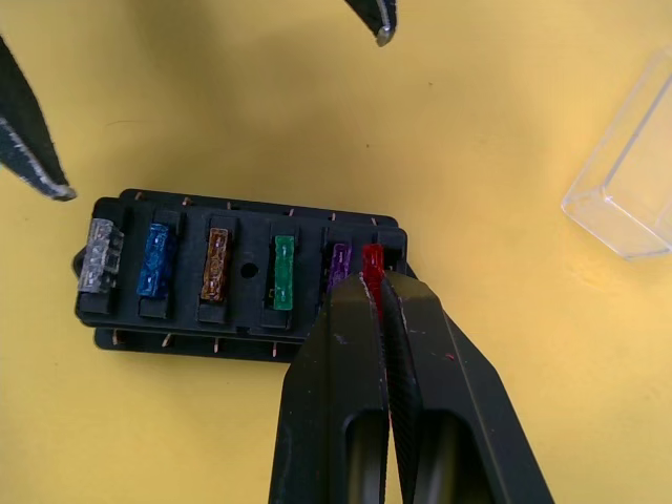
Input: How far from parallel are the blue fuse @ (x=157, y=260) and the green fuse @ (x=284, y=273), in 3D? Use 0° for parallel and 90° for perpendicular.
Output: 5°
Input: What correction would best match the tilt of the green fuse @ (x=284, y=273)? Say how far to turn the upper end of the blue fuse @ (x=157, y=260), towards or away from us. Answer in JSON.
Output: {"turn": "towards", "degrees": 2}
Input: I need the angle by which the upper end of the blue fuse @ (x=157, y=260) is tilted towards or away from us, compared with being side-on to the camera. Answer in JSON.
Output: {"direction": "away", "degrees": 9}
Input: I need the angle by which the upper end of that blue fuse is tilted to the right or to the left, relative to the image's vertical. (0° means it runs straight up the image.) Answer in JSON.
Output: {"direction": "right", "degrees": 9}
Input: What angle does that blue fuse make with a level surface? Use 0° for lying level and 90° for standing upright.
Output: 2°
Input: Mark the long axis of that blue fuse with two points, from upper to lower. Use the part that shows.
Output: (x=163, y=224) and (x=151, y=297)
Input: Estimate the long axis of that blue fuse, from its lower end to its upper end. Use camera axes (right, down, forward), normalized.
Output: x=0.07, y=-0.97, z=0.22
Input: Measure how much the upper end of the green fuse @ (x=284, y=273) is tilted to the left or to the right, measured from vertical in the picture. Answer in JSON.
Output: {"direction": "right", "degrees": 1}
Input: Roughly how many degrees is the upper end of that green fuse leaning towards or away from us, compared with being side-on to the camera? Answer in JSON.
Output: {"direction": "away", "degrees": 6}
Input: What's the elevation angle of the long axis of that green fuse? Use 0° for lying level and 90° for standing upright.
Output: 1°
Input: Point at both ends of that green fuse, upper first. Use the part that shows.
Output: (x=285, y=236) and (x=283, y=310)
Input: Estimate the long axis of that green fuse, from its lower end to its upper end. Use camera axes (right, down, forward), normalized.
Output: x=0.00, y=-0.99, z=0.16
